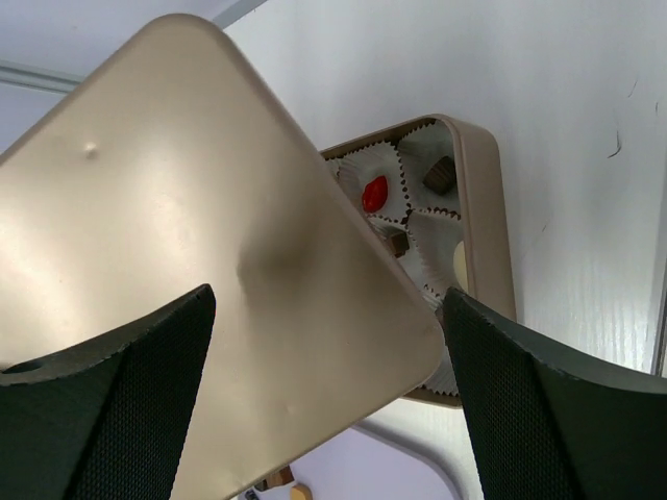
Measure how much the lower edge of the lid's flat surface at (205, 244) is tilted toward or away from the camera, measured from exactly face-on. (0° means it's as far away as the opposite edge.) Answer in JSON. {"direction": "away", "degrees": 15}
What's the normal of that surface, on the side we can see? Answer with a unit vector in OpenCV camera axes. [-0.05, 0.26, -0.96]
